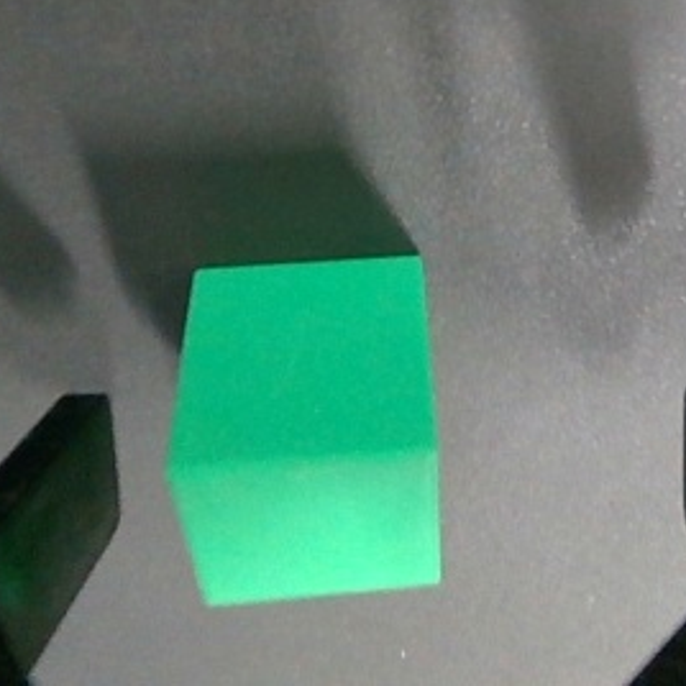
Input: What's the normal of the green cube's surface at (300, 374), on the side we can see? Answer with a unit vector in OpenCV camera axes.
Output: [-0.09, -0.58, -0.81]
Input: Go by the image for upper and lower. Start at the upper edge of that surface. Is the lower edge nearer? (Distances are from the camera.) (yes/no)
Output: Yes.
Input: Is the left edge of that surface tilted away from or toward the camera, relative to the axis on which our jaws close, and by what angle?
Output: 1° toward the camera.
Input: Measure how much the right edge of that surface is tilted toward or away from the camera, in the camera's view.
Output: 8° toward the camera.
